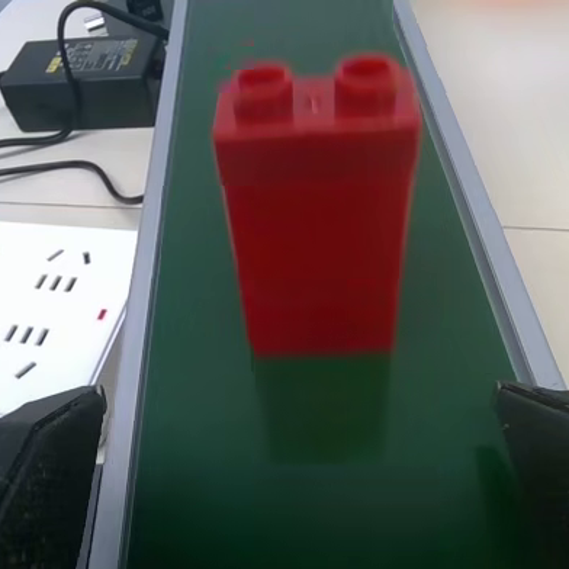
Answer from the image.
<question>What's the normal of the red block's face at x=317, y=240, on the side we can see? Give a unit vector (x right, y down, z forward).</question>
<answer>(-0.05, 0.64, -0.76)</answer>
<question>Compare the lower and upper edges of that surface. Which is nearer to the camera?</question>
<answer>upper</answer>
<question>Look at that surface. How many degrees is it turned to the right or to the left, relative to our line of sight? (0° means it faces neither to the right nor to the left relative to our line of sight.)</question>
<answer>left by 1°</answer>
